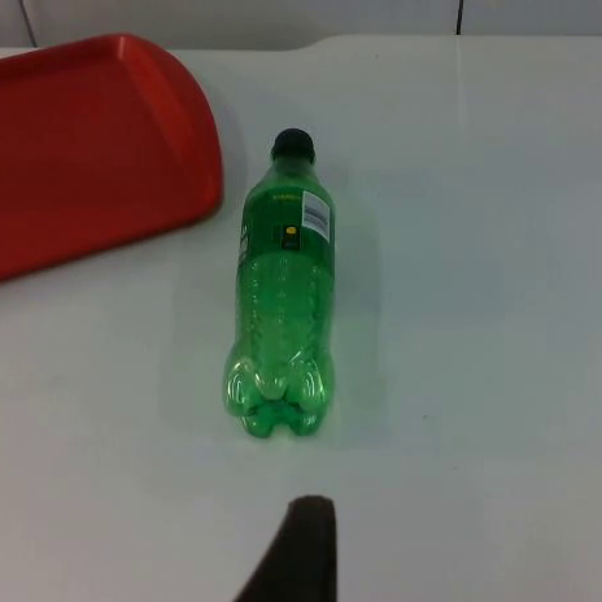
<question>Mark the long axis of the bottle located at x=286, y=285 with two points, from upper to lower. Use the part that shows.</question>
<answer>x=294, y=129 and x=277, y=437</answer>
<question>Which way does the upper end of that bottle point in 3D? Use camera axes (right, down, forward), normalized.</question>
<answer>(0.04, -0.80, 0.59)</answer>
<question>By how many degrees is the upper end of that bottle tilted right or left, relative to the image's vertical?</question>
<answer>3 degrees right</answer>
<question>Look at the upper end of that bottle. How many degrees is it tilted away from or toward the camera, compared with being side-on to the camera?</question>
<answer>39 degrees away from the camera</answer>
